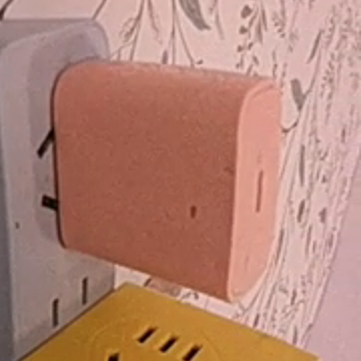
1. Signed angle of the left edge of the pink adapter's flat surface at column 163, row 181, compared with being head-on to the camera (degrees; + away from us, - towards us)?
29
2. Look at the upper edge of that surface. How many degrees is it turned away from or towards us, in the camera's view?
Towards by 18°.
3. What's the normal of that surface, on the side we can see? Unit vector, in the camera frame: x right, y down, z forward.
(-0.44, 0.28, -0.85)
